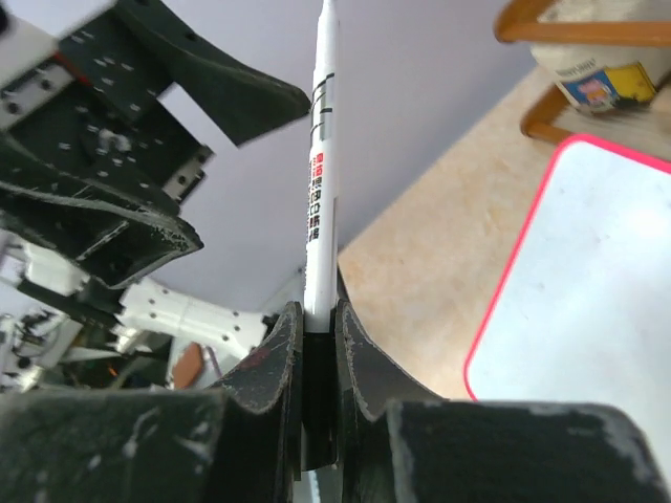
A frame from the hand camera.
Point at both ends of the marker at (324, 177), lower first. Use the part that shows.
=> (319, 333) and (329, 0)
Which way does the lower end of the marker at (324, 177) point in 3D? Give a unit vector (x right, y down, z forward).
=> (-0.02, 0.98, -0.20)
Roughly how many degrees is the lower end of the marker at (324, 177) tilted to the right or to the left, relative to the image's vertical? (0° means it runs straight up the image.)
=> 2° to the left
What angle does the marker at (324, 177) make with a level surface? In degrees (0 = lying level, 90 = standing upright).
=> 21°
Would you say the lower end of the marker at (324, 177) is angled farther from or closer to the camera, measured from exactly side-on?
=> closer to the camera
